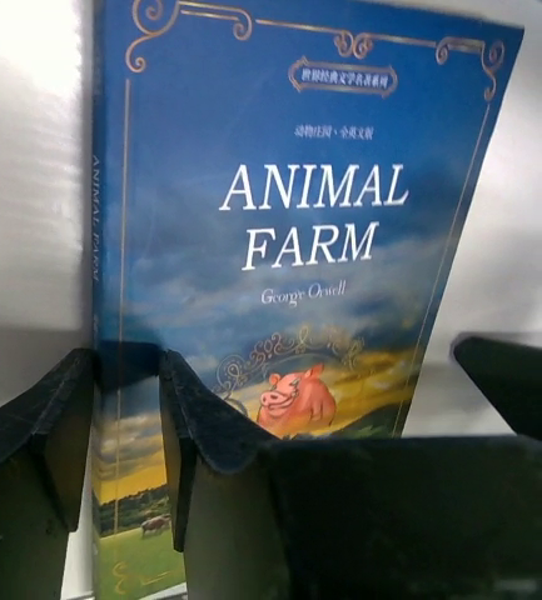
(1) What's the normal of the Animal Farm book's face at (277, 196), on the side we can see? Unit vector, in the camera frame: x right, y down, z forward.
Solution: (0.58, 0.38, -0.72)
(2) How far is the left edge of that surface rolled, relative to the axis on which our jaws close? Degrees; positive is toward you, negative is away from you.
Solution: 23
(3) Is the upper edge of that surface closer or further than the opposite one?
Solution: Closer.
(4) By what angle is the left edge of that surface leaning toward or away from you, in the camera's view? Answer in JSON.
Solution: {"direction": "toward", "degrees": 38}
